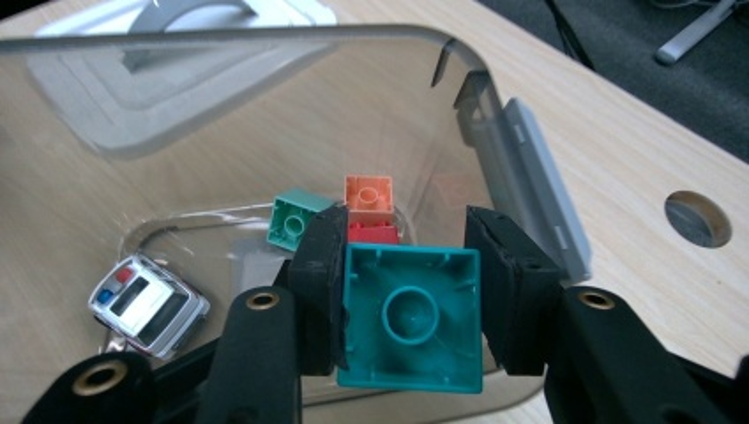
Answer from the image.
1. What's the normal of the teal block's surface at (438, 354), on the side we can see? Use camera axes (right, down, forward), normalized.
[-0.01, -0.25, -0.97]
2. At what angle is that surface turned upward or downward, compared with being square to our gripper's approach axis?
33 degrees up
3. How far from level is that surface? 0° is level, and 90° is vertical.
14 degrees
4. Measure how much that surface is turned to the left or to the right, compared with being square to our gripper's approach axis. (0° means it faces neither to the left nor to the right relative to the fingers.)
1 degree left
